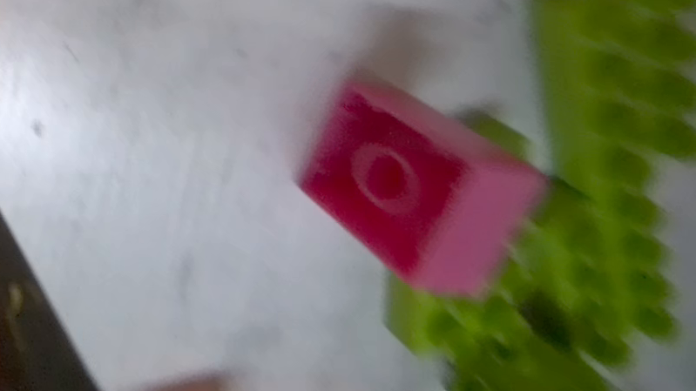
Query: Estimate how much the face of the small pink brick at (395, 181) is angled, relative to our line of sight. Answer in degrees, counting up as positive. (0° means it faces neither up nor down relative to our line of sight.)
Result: 1
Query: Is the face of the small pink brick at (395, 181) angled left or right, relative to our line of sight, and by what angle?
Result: left by 35°
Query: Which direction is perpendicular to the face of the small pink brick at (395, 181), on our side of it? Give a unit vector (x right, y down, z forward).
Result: x=-0.61, y=-0.01, z=-0.79
